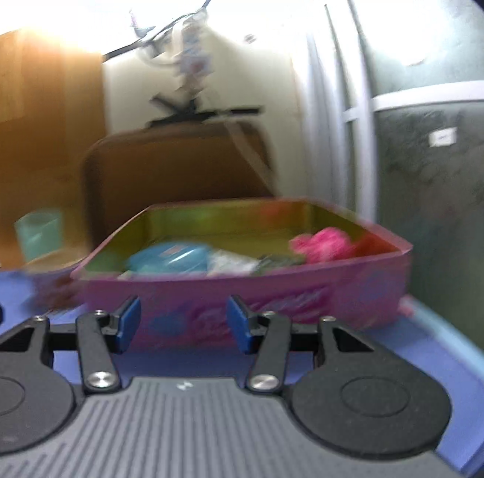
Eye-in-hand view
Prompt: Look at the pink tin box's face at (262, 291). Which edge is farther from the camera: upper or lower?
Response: The lower edge

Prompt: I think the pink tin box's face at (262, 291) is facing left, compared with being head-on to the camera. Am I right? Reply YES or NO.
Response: NO

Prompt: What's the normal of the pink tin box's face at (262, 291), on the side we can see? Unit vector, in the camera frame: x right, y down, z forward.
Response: (0.10, 0.29, -0.95)

